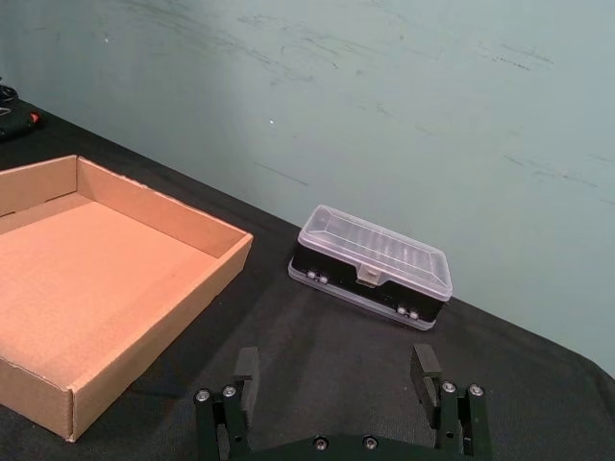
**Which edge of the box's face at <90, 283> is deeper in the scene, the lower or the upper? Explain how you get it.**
Normal (right, down, forward): (0.31, -0.84, -0.44)
Result: upper

